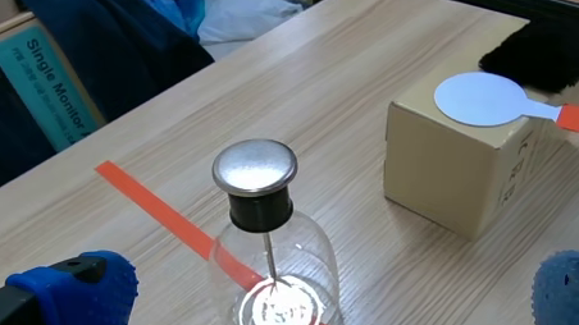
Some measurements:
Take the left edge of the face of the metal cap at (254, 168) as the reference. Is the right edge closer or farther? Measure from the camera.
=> Closer.
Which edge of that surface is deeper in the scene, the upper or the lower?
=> The upper edge.
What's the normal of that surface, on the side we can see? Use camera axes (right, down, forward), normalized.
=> x=-0.09, y=-0.76, z=-0.65
